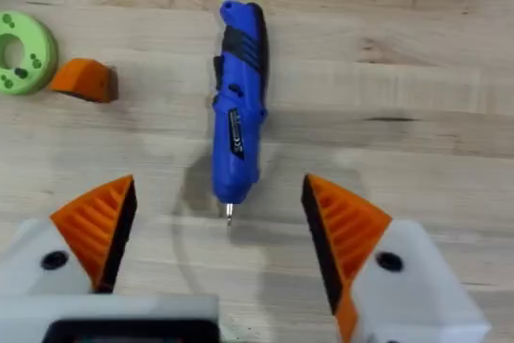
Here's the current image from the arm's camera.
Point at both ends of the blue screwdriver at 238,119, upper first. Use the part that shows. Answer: 248,1 and 229,226
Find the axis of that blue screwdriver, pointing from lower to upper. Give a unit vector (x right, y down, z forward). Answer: [0.08, -1.00, -0.02]
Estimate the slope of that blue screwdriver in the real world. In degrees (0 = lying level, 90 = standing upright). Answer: 3 degrees.
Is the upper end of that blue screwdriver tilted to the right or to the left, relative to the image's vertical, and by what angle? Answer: Right by 5 degrees.
